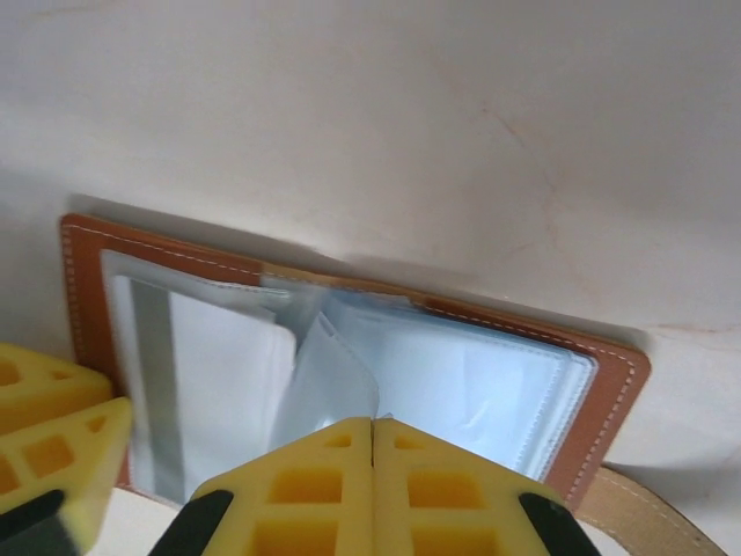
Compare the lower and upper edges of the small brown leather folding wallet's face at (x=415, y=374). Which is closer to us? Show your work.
Normal (right, down, forward): [-0.09, 0.39, -0.92]
Result: The upper edge.

